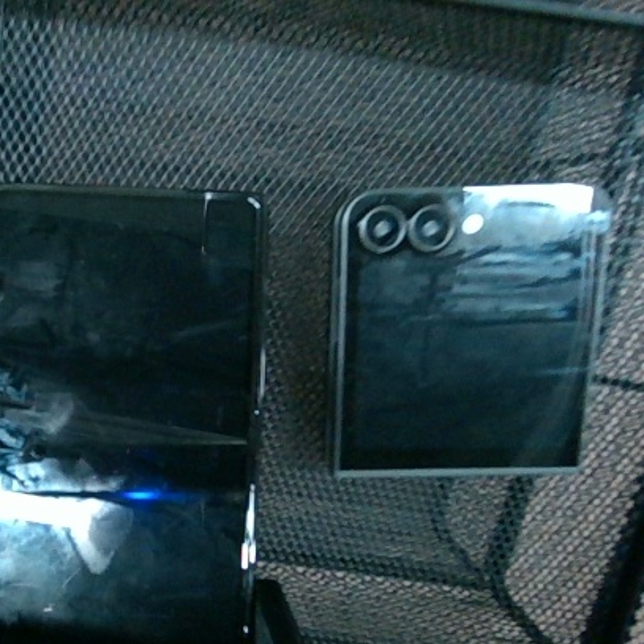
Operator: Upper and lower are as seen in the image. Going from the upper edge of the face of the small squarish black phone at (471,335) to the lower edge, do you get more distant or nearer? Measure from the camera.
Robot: More distant.
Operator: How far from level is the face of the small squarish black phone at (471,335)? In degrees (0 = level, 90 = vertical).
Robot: 2 degrees.
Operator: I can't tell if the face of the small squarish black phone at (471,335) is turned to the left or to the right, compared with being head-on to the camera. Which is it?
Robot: To the right.
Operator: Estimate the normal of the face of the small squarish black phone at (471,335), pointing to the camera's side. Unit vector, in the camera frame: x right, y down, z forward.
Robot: [0.22, 0.11, -0.97]
